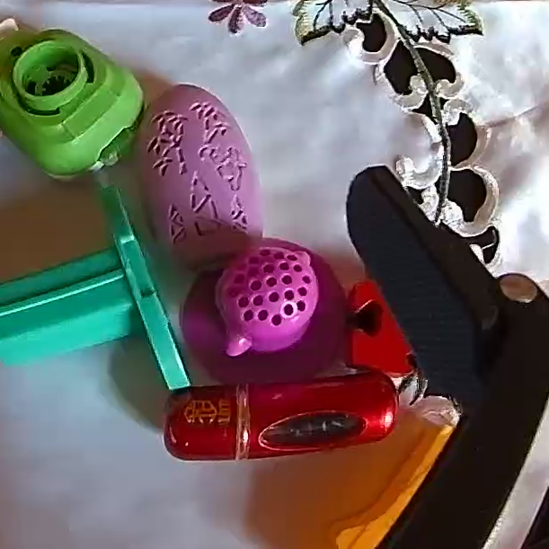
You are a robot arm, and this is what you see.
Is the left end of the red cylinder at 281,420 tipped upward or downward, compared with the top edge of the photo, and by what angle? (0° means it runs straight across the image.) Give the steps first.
Ends: left 163,425; right 398,403
Result: Downward by 5°

